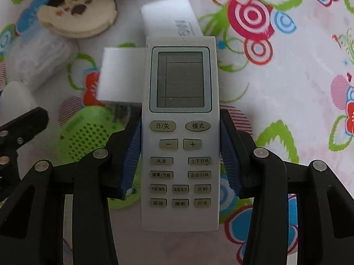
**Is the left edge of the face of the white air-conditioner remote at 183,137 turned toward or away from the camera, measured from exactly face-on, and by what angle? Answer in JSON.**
{"direction": "none", "degrees": 0}

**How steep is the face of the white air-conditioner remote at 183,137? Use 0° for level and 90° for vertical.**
2 deg

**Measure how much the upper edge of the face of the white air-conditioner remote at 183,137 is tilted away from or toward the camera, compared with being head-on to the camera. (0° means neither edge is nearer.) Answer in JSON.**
{"direction": "none", "degrees": 0}

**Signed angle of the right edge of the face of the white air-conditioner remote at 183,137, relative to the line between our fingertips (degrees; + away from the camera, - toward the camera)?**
-1

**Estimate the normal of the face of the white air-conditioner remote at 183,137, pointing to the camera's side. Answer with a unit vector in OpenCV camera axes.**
[-0.04, -0.02, -1.00]

